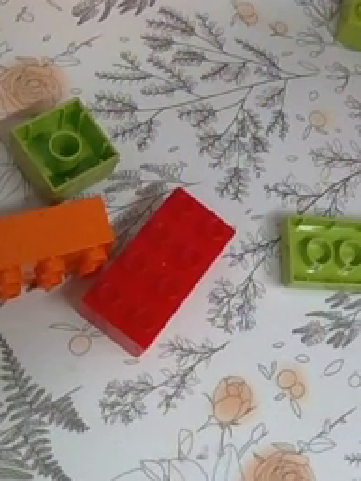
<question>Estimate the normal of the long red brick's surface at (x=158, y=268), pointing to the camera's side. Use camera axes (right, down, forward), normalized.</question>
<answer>[0.22, -0.32, -0.92]</answer>
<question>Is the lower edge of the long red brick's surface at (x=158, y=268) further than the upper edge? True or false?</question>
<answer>False.</answer>
